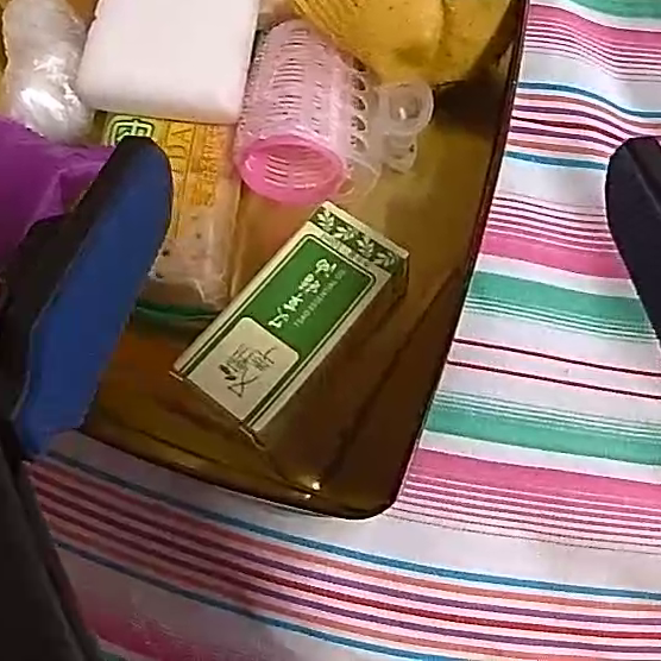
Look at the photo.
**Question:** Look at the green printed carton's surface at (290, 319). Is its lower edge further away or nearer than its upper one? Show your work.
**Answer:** Normal (right, down, forward): (-0.04, -0.30, -0.95)
Result: Nearer.

